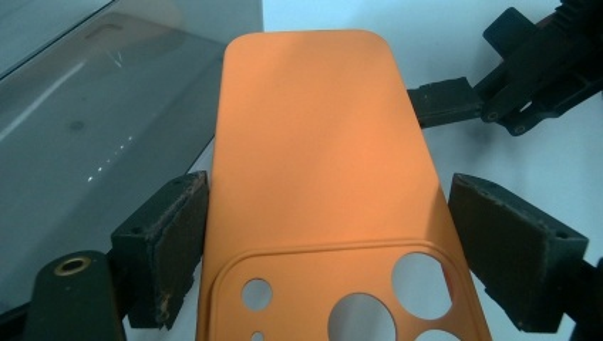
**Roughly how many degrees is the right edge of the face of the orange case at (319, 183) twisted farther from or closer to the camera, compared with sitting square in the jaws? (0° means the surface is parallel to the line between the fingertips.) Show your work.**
Normal (right, down, forward): (0.02, -0.51, -0.86)
Line between the fingertips: (1.00, 0.01, 0.00)
Result: farther from the camera by 1 degree

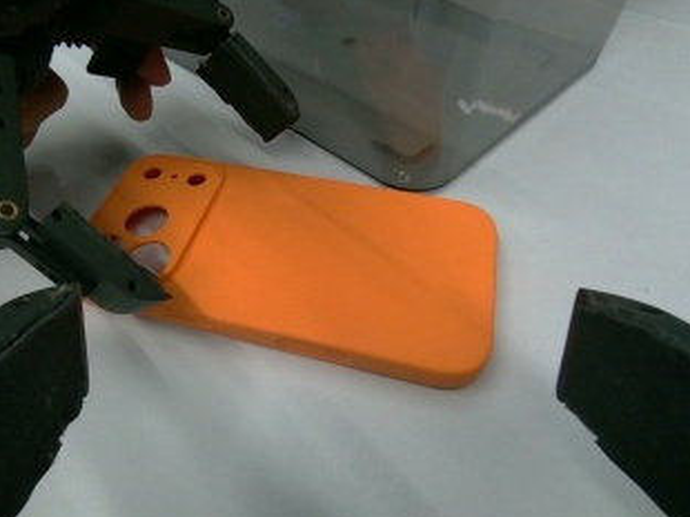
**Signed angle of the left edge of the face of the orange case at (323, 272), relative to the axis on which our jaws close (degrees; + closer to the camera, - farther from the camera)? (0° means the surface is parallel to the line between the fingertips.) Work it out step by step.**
Normal (right, down, forward): (0.06, -0.61, -0.79)
Line between the fingertips: (0.99, 0.01, 0.15)
Result: -4

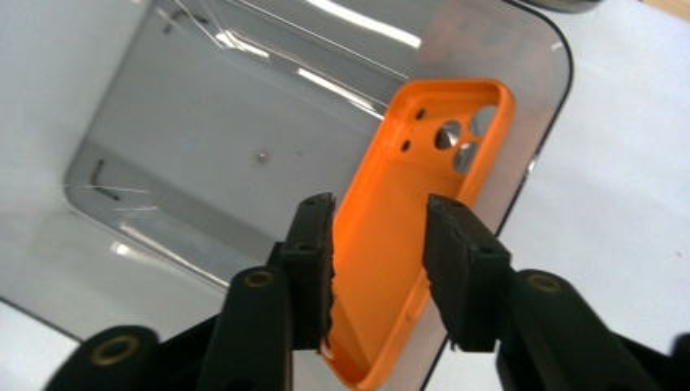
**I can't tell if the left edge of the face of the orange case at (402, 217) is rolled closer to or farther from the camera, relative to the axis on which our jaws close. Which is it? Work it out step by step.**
Normal (right, down, forward): (-0.71, -0.35, -0.60)
Line between the fingertips: (1.00, 0.01, 0.01)
Result: farther from the camera

